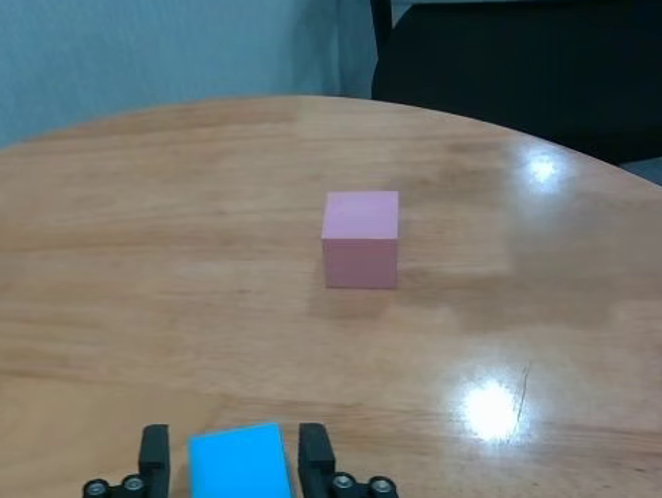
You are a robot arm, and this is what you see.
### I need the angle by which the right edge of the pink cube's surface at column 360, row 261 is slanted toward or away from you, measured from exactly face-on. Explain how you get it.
Normal (right, down, forward): (-0.06, 0.70, -0.71)
Result: 2 degrees toward.

